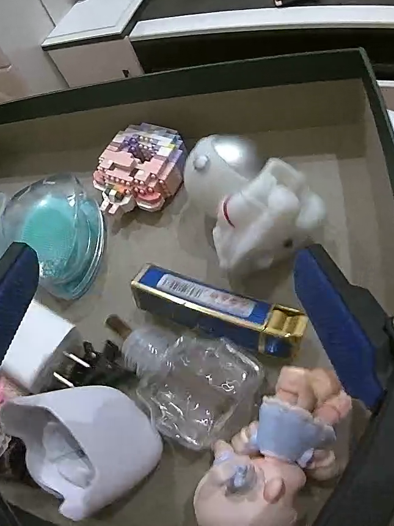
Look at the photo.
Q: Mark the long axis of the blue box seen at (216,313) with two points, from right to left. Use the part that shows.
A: (301,342) and (132,279)
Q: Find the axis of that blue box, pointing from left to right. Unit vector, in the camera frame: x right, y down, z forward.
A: [0.87, 0.31, -0.37]
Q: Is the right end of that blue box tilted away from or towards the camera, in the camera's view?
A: Towards
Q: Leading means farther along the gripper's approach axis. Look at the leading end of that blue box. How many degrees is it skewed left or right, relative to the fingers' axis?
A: 57° left
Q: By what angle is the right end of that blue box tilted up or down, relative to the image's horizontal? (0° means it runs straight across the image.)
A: 20° down
